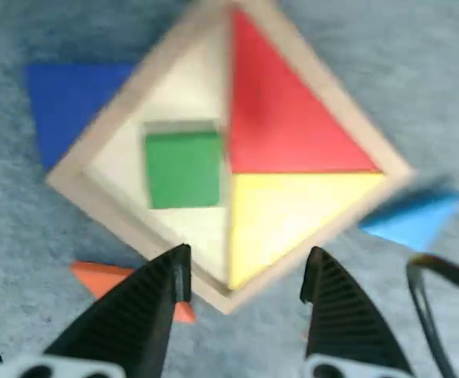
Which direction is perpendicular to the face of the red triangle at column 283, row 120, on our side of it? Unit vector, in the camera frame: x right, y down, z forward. x=0.01, y=0.39, z=-0.92
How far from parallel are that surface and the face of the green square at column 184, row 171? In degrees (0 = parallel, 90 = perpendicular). 1°
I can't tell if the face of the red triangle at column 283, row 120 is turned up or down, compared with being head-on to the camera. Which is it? down
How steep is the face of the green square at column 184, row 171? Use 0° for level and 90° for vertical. 3°
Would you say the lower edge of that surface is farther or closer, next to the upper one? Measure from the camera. farther
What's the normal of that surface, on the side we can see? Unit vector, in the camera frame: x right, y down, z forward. x=0.01, y=0.40, z=-0.92
